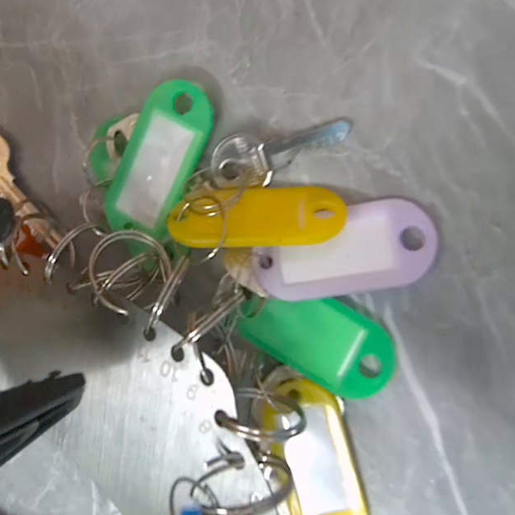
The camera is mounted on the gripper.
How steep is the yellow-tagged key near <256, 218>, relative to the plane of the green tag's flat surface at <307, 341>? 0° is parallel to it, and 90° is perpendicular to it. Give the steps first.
Ends: right <346, 212>; left <168, 224>
Axis, left to right (right, down, forward): x=0.99, y=-0.05, z=-0.16
Other normal: x=-0.21, y=0.11, z=-0.97
Result: 3°

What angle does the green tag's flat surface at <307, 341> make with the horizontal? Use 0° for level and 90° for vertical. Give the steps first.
Normal (right, down, forward): x=-0.21, y=0.11, z=-0.97
Up: x=-0.23, y=0.09, z=-0.97
Result: 2°

